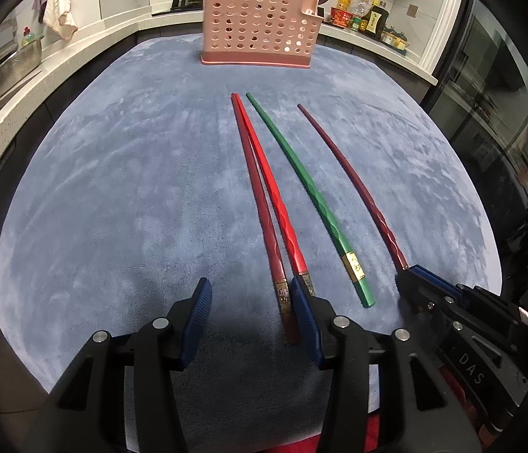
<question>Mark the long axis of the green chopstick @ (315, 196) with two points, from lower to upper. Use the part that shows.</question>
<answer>(370, 307) and (246, 93)</answer>
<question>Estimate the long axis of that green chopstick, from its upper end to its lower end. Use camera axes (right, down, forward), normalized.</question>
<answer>(0.36, 0.85, -0.38)</answer>
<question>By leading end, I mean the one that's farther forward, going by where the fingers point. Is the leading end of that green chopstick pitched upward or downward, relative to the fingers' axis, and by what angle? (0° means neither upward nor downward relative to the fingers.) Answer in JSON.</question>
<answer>{"direction": "up", "degrees": 49}</answer>
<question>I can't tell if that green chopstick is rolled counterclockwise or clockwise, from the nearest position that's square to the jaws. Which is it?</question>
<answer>CCW.</answer>
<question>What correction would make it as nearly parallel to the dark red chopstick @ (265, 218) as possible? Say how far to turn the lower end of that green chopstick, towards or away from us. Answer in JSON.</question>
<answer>{"turn": "towards", "degrees": 4}</answer>
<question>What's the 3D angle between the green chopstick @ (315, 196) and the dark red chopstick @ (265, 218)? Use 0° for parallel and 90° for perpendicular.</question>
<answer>9 degrees.</answer>
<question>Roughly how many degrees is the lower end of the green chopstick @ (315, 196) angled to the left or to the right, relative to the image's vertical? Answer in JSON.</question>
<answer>{"direction": "right", "degrees": 30}</answer>
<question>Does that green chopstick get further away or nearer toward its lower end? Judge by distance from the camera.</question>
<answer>Nearer.</answer>
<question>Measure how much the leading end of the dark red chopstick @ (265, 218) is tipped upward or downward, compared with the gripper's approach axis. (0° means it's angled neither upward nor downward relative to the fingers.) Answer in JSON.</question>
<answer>{"direction": "up", "degrees": 49}</answer>
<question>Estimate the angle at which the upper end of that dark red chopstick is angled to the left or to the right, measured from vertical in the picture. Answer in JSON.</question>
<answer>{"direction": "left", "degrees": 14}</answer>
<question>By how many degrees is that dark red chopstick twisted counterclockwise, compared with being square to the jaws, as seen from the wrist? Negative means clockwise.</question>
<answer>14</answer>
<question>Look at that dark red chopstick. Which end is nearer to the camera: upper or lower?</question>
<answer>Lower.</answer>
